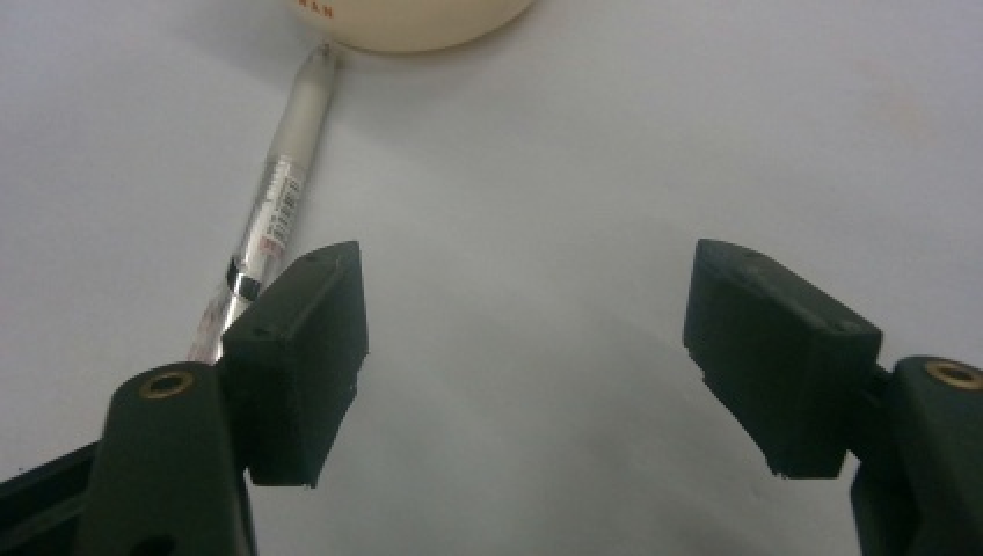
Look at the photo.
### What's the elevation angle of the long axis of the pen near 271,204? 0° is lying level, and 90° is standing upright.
1°

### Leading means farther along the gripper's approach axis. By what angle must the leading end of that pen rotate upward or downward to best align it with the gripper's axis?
turn it down by 46°

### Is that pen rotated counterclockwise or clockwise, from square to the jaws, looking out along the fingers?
CW

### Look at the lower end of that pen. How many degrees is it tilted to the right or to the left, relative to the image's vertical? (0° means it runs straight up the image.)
left by 21°

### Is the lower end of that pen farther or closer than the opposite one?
closer

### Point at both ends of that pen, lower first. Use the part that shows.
211,365 and 331,45

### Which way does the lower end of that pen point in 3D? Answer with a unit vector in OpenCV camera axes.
(-0.11, 0.88, -0.45)

